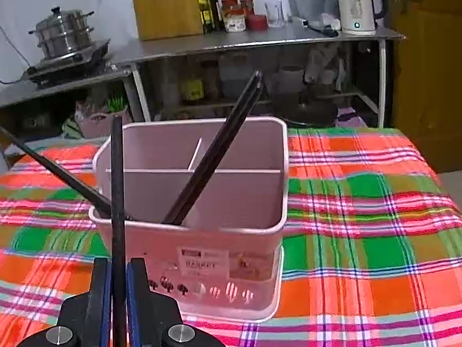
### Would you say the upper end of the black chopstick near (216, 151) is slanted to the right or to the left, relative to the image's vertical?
right

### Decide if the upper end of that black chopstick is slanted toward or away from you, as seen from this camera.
toward

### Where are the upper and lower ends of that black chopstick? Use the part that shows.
(261, 73) and (168, 227)

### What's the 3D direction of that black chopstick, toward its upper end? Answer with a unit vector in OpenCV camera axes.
x=0.47, y=-0.66, z=-0.59

